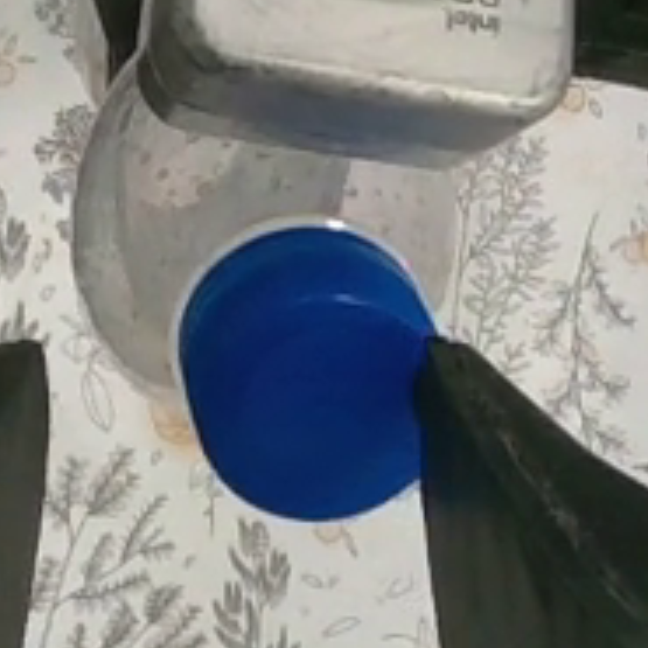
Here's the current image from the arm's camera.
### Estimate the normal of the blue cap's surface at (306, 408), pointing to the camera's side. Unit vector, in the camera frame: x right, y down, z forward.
x=0.07, y=0.38, z=-0.92

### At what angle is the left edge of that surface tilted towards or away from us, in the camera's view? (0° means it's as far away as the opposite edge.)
4° towards us

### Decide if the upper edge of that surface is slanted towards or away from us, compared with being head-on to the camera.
towards us

